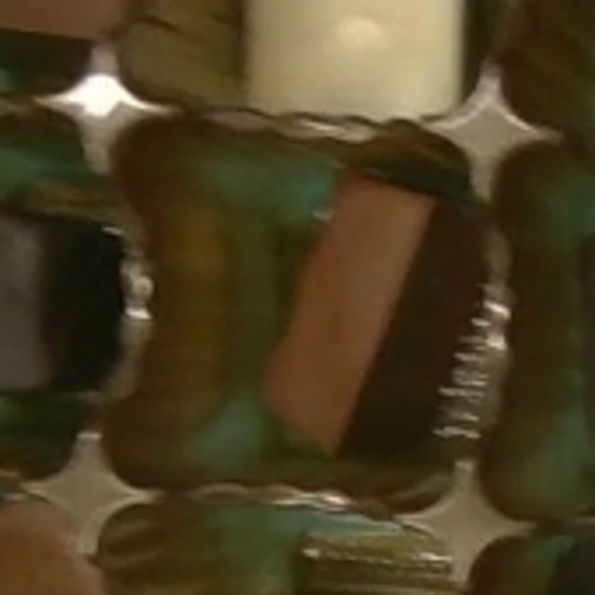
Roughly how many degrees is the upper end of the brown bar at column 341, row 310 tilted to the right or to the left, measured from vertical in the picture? to the right by 22 degrees
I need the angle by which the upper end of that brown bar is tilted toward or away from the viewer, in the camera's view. toward the viewer by 10 degrees
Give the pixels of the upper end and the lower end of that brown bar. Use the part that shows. column 392, row 182 and column 290, row 439
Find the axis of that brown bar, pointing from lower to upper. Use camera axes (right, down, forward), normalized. [0.36, -0.92, -0.17]
